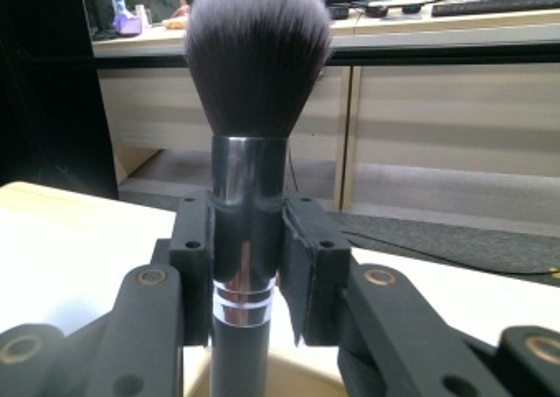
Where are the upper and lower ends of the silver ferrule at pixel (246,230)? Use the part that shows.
(251,137) and (240,326)
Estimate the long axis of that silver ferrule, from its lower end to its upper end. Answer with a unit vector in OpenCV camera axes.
[0.08, -0.94, -0.34]
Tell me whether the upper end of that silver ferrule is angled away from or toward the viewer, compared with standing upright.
Away from the viewer
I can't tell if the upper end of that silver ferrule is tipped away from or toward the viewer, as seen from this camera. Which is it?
Toward the viewer
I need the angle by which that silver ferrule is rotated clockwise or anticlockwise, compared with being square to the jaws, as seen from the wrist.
1 deg clockwise
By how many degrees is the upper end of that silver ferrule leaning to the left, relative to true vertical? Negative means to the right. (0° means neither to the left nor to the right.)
-5
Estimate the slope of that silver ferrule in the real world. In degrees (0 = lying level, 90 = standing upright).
79 deg
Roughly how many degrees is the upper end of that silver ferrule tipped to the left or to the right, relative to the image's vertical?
3 deg to the right
